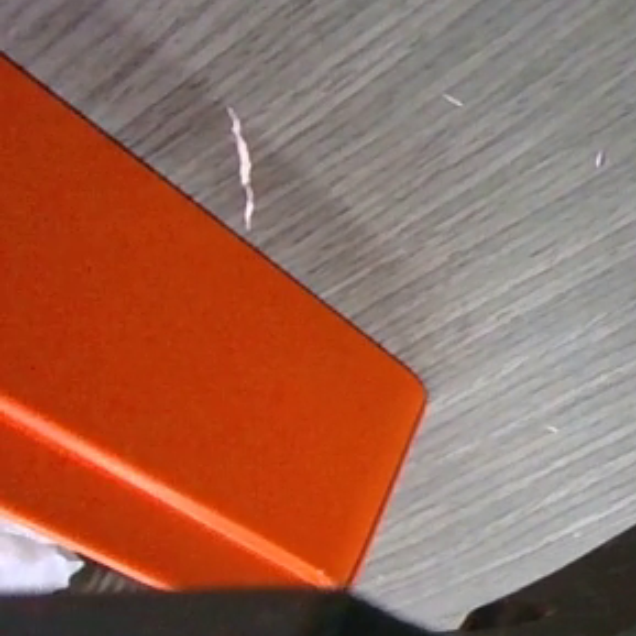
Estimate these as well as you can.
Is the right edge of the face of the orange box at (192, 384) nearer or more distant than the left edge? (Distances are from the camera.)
More distant.
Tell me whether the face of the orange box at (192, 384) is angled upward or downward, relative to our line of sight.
Upward.
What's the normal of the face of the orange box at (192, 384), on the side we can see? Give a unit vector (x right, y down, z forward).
[0.64, -0.34, -0.69]
